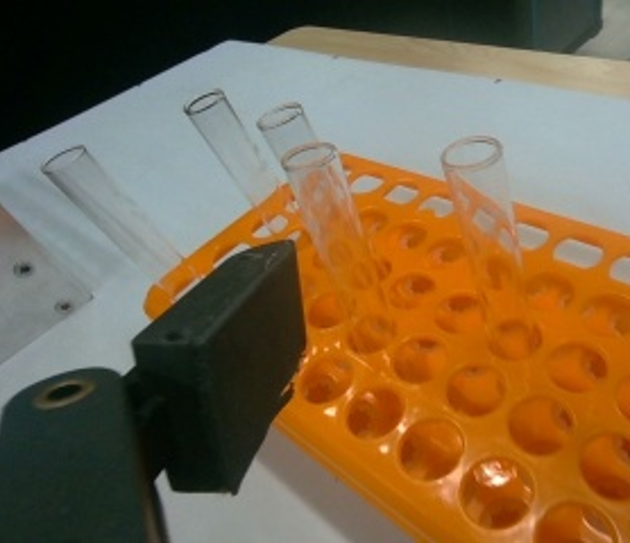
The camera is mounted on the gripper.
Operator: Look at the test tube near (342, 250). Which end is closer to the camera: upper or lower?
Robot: Upper
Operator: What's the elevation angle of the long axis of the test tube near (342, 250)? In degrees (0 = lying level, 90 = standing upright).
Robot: 85°
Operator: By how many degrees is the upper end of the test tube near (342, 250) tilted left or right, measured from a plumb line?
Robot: 3° right
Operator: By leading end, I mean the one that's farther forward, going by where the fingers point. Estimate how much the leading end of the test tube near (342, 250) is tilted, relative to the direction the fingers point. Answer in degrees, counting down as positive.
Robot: 60
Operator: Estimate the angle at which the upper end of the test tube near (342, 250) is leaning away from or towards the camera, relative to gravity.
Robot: 3° towards
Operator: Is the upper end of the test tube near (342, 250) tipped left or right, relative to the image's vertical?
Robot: Left
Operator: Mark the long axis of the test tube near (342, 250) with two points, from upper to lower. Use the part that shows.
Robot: (305, 144) and (378, 350)
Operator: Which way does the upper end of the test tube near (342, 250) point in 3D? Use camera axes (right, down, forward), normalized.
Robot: x=-0.29, y=-0.68, z=-0.68
